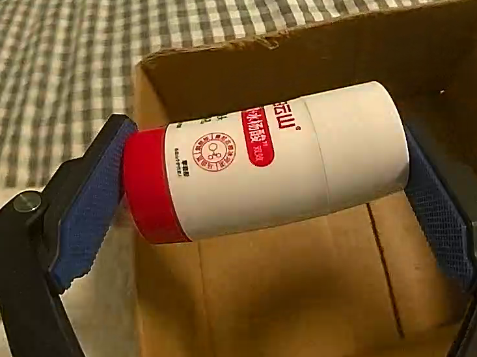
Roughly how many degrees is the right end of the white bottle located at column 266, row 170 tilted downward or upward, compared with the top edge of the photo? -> 14° up
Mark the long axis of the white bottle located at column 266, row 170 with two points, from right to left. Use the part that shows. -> column 405, row 129 and column 125, row 198
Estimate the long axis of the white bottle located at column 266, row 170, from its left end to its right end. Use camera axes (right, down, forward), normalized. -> [0.97, -0.23, -0.03]
